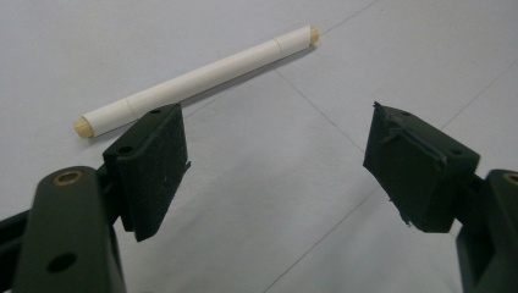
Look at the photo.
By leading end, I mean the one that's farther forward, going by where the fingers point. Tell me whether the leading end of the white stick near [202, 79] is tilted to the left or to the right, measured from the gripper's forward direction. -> to the right
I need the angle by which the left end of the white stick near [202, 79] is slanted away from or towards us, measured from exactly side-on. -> 7 deg towards us
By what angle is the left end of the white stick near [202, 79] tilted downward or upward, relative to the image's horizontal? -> 22 deg downward
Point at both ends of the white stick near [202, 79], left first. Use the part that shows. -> [75, 130] and [318, 32]
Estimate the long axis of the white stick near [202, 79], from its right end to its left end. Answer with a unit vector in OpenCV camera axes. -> (-0.89, 0.42, -0.19)
